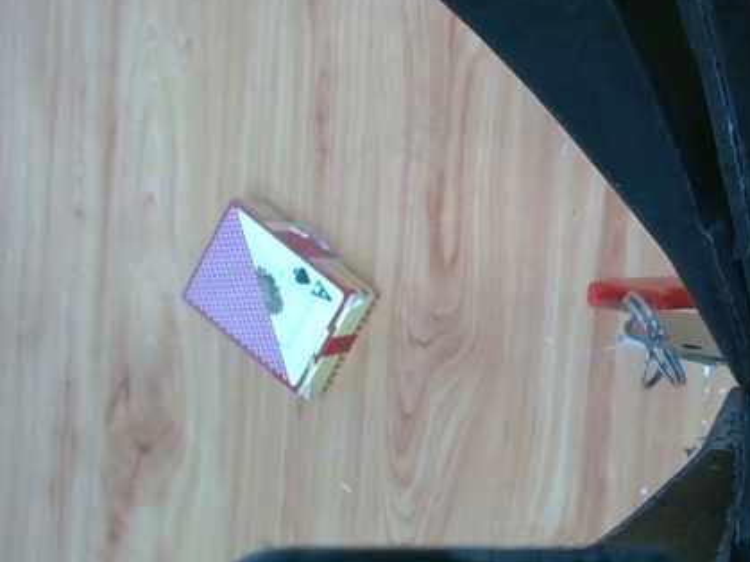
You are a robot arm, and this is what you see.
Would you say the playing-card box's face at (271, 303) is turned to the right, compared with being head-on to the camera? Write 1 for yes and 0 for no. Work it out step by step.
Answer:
Normal (right, down, forward): [-0.64, 0.02, -0.77]
Result: 0
